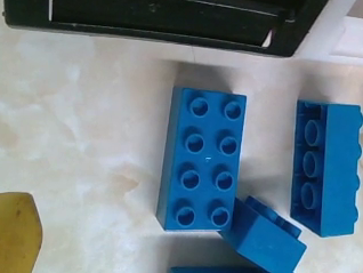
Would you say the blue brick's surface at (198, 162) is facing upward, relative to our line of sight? no
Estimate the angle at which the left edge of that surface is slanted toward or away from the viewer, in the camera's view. 16 deg toward
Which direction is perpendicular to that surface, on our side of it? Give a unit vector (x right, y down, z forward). (0.24, 0.11, -0.96)
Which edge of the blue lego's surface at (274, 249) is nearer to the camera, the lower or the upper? upper
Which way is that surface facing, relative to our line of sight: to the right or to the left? right
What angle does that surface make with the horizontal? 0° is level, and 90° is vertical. 3 deg
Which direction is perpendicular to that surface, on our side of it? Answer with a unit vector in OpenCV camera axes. (0.20, 0.17, -0.96)
